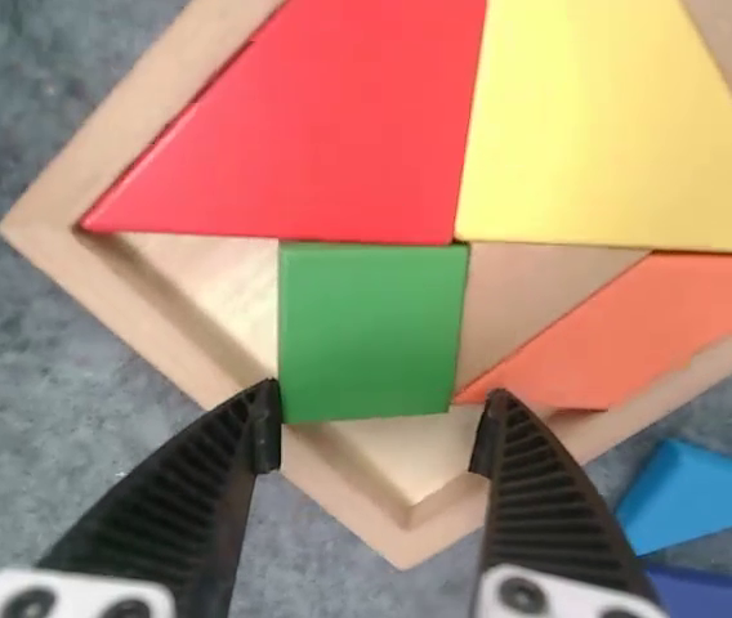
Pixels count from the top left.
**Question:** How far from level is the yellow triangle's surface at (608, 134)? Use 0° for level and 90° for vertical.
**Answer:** 0°

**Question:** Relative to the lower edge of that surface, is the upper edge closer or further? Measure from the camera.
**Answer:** closer

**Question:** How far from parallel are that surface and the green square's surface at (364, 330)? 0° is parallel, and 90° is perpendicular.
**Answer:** 4°

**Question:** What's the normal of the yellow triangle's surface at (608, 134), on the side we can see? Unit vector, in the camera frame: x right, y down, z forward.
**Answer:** (0.05, 0.41, -0.91)

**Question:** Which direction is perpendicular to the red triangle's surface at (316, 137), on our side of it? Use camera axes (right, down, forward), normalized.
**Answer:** (0.07, 0.41, -0.91)

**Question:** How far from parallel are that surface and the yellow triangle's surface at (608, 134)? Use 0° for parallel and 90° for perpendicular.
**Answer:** 1°

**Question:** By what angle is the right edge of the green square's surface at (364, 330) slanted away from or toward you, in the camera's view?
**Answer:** away from me by 7°

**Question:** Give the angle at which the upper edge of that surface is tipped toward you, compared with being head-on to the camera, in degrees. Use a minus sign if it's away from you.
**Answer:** 27

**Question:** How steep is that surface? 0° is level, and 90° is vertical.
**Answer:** 4°

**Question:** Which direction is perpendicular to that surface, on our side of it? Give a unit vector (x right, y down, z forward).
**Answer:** (0.11, 0.42, -0.90)

